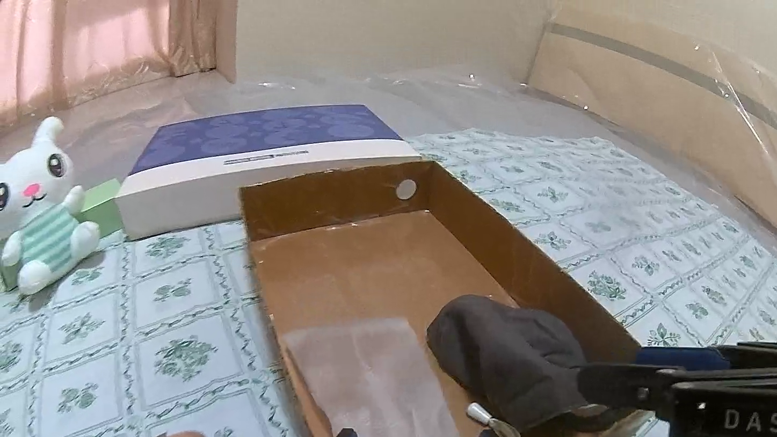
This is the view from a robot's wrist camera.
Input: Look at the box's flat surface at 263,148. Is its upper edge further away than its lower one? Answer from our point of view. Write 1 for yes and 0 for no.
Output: 1
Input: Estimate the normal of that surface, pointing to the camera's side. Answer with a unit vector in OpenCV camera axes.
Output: (0.09, -0.87, -0.49)
